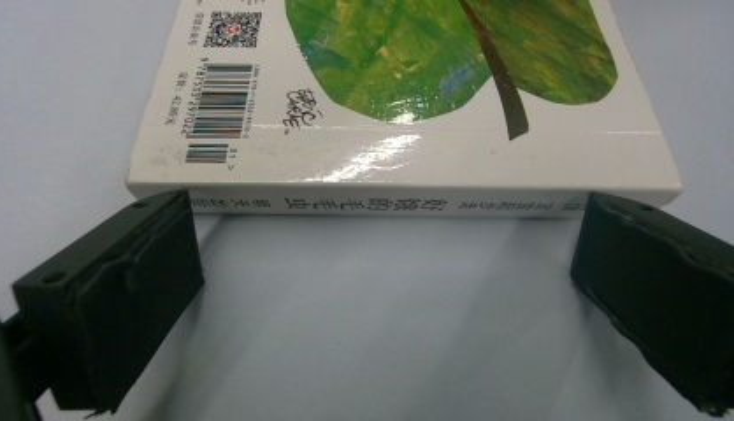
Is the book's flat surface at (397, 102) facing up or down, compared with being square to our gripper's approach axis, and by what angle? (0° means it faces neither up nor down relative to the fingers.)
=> 39 degrees up
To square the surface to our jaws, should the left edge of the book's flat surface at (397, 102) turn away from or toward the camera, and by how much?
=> Turn it 1 degree away from the camera
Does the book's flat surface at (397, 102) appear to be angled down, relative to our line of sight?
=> No
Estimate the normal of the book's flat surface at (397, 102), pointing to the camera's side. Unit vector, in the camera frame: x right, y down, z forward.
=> x=0.03, y=-0.37, z=-0.93
